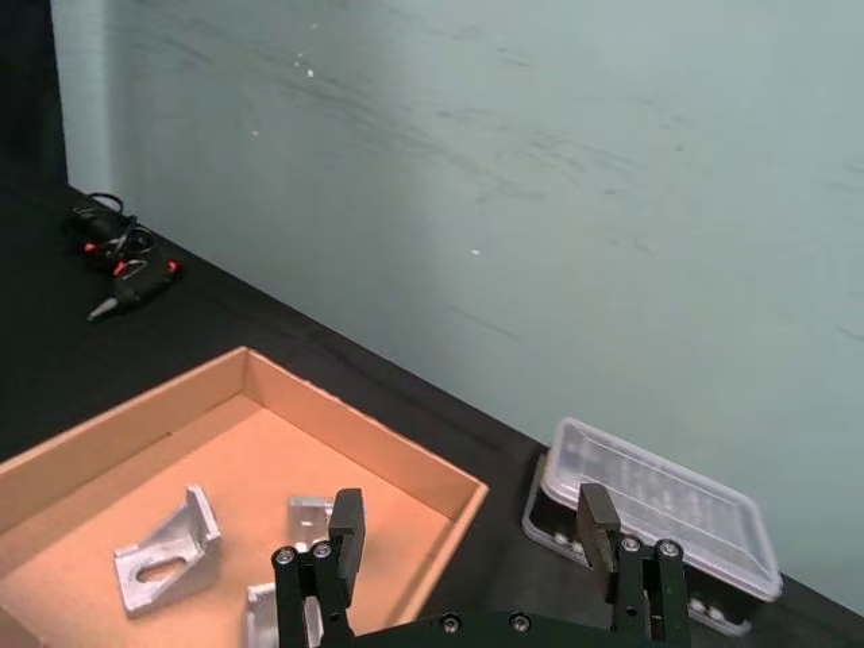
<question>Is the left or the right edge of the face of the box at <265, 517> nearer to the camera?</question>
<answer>The left edge</answer>
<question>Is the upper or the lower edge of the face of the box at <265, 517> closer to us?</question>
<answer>The lower edge</answer>
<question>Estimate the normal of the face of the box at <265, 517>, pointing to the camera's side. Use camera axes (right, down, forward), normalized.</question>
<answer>(0.30, -0.84, -0.46)</answer>
